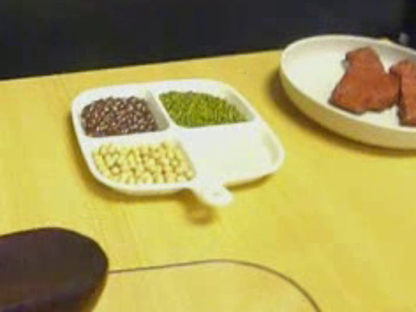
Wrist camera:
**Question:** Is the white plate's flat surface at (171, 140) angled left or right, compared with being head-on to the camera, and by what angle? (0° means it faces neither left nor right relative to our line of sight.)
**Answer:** Right by 7°.

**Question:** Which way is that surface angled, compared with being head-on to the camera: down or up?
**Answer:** Up.

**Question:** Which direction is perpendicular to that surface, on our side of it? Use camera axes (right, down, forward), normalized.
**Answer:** (0.11, -0.80, -0.59)

